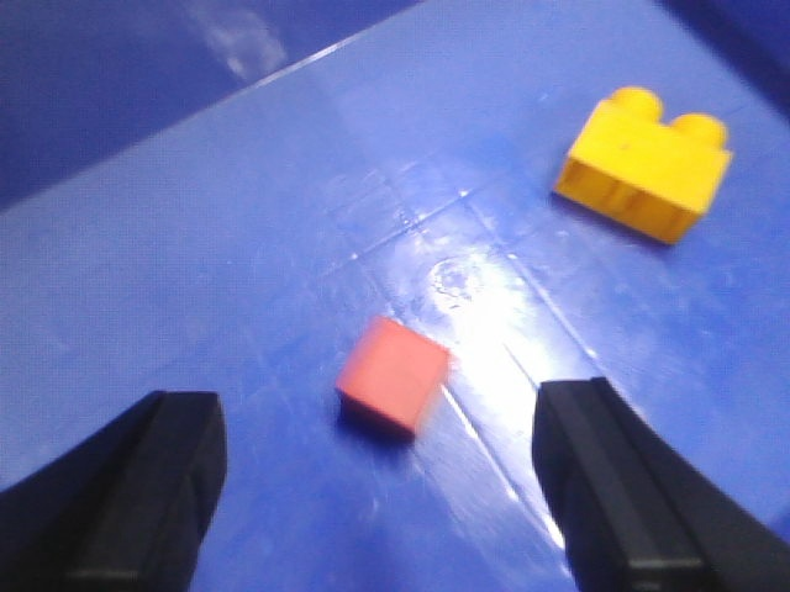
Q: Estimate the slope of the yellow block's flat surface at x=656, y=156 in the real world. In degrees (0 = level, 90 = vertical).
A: 3 degrees
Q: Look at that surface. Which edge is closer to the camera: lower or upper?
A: The lower edge
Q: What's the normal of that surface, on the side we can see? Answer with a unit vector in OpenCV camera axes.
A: [-0.07, -0.35, -0.93]
